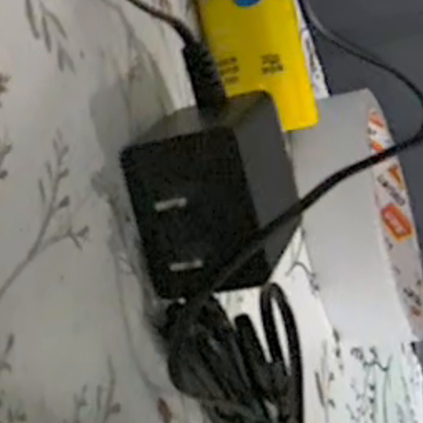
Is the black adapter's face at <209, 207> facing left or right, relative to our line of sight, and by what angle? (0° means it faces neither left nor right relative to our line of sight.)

left by 7°

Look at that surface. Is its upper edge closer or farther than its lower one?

closer

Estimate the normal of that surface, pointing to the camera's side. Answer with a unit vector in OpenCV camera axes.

(-0.12, 0.18, -0.98)

